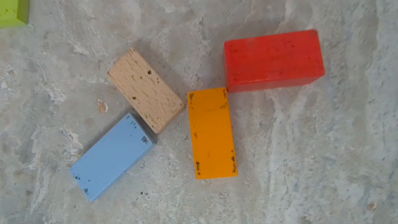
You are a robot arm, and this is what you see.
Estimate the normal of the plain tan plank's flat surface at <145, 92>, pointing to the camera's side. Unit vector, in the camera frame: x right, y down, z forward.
x=-0.03, y=-0.08, z=-1.00

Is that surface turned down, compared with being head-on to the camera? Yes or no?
no

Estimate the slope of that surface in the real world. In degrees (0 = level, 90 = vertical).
1°

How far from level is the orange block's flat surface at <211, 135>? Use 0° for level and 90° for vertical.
1°

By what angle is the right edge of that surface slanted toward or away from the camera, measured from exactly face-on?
0°

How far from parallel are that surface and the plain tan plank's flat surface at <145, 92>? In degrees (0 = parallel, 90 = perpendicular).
2°

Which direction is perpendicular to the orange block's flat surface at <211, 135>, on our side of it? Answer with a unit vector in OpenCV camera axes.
x=-0.05, y=-0.11, z=-0.99

